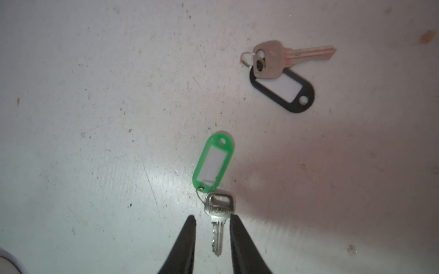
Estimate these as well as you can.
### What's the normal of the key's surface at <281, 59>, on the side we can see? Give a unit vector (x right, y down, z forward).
[-0.09, -0.07, -0.99]

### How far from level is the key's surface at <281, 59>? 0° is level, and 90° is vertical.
9 deg

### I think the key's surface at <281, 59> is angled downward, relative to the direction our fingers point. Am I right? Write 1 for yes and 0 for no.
0

